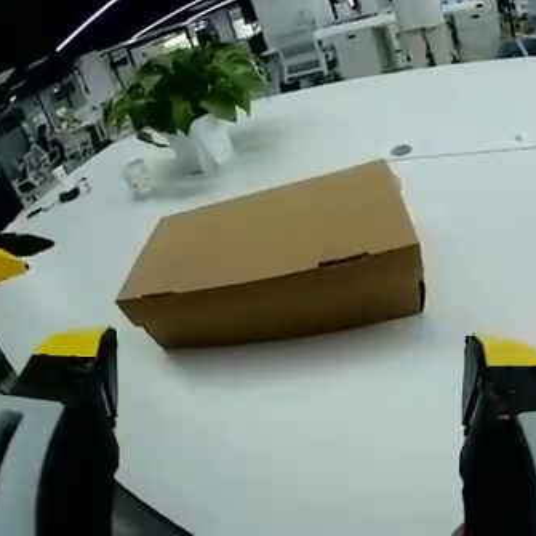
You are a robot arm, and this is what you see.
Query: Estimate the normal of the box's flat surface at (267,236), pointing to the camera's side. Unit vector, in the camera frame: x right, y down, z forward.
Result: [-0.35, -0.70, -0.62]
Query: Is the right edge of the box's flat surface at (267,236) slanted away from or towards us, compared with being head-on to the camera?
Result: Towards
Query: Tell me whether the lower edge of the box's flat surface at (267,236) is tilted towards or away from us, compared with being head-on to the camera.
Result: Towards
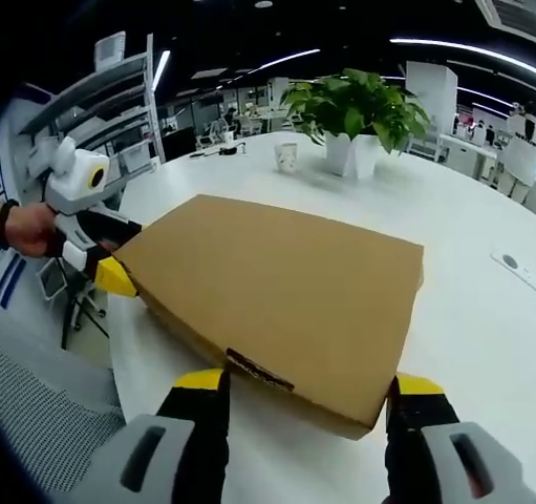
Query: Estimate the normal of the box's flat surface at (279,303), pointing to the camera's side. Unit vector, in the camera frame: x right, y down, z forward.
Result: [-0.15, -0.78, -0.60]
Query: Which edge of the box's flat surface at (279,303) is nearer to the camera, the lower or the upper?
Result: Lower
